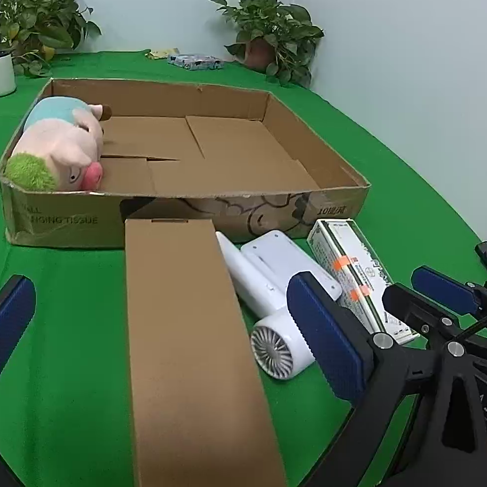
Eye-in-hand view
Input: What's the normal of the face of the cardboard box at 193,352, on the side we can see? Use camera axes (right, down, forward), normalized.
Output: [0.24, -0.72, -0.65]
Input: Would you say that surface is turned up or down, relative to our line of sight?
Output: up
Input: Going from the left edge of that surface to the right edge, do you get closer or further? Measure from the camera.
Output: further
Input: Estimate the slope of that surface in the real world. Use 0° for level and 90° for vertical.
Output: 2°
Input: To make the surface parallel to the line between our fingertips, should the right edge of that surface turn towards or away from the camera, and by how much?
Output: turn it towards the camera by 3°
